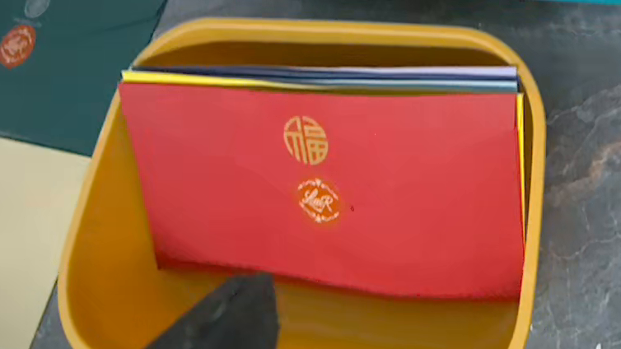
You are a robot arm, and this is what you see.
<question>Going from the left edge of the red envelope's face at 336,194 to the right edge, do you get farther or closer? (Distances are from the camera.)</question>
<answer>Closer</answer>
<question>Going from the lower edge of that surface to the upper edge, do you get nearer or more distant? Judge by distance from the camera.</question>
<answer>Nearer</answer>
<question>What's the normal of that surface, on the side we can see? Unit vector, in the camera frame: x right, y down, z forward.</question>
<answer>(-0.49, 0.51, -0.71)</answer>
